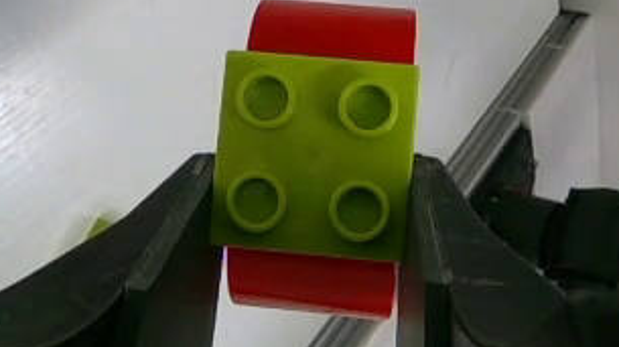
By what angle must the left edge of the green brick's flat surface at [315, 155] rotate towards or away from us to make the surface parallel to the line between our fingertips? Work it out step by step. Normal (right, down, forward): x=-0.06, y=0.02, z=-1.00
Line between the fingertips: x=1.00, y=0.01, z=-0.02
Result: turn it 2° towards us
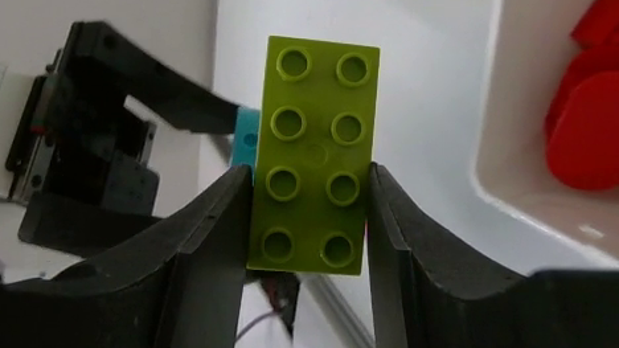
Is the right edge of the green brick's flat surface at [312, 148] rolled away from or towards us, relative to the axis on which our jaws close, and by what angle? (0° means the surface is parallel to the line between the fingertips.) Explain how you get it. Normal (right, down, forward): x=0.03, y=-0.01, z=-1.00
Line between the fingertips: x=1.00, y=0.01, z=-0.04
Result: 4° away
